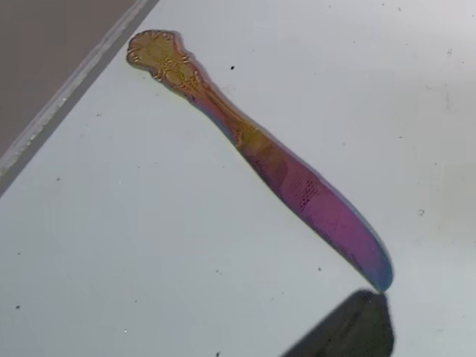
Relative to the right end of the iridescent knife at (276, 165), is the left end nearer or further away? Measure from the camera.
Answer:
further away
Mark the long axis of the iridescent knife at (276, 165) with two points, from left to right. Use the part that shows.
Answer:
(139, 33) and (395, 278)
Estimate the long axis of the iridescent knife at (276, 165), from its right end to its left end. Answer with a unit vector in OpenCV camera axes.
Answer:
[-0.53, -0.61, 0.59]
